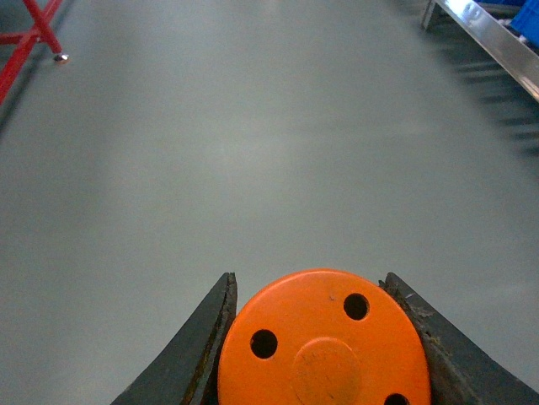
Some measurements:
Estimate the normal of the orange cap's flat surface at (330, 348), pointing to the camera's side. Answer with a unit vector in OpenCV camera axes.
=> x=0.03, y=-0.52, z=-0.85
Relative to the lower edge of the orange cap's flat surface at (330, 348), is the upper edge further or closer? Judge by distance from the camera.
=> further
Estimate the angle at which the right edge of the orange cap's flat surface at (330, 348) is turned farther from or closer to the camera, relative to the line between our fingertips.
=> farther by 2°
